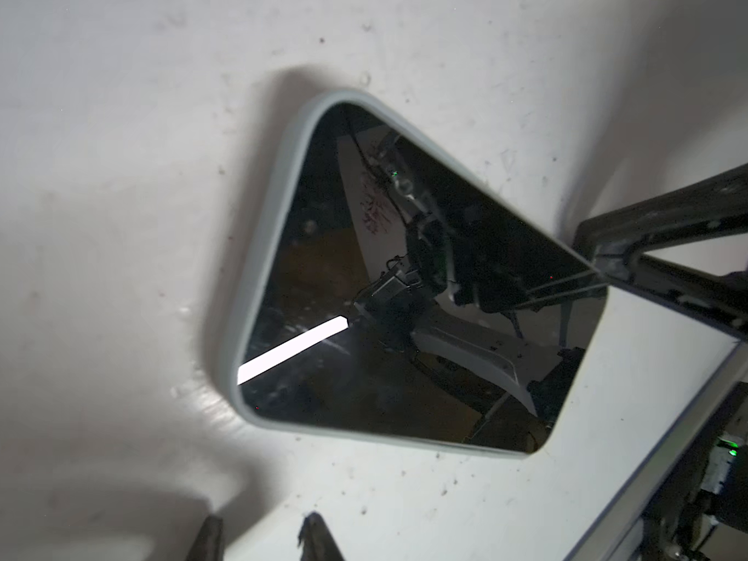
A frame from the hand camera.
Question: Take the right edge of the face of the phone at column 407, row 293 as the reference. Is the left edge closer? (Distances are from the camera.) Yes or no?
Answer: Yes

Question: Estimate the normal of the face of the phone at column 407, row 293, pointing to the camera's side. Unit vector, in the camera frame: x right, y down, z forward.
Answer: [0.67, 0.14, -0.73]

